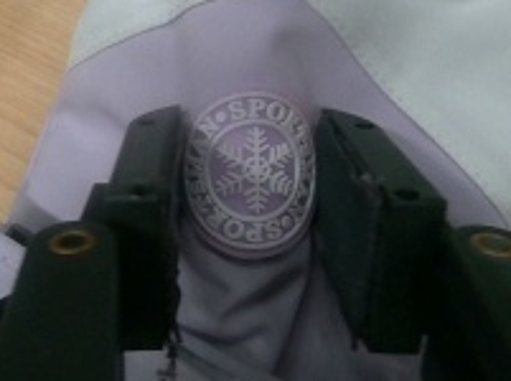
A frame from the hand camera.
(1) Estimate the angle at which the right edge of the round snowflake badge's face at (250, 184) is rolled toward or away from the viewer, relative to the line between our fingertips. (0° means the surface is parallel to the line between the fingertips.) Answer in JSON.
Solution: {"direction": "none", "degrees": 0}
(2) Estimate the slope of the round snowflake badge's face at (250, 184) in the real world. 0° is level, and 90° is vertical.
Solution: 11 deg
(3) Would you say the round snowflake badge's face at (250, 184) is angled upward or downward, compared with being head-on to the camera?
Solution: Up
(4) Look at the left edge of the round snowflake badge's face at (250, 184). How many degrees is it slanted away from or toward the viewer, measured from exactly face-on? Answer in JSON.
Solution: {"direction": "toward", "degrees": 6}
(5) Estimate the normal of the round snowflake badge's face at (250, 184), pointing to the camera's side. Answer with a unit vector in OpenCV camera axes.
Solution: [0.12, -0.19, -0.98]
